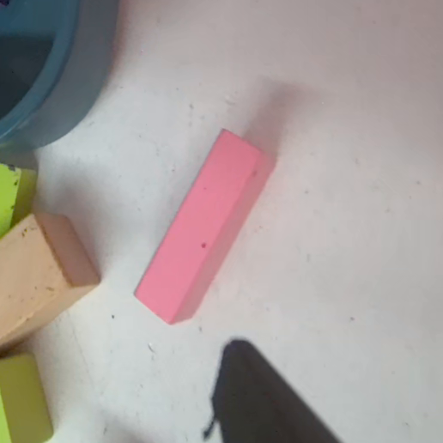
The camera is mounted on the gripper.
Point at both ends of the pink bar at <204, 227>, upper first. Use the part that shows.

<247, 141> and <159, 316>

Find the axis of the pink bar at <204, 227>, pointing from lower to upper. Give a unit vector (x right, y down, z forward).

[0.48, -0.87, -0.09]

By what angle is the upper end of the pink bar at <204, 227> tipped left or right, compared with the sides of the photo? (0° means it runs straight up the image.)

27° right

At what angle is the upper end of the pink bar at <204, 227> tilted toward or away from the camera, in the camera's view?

7° toward

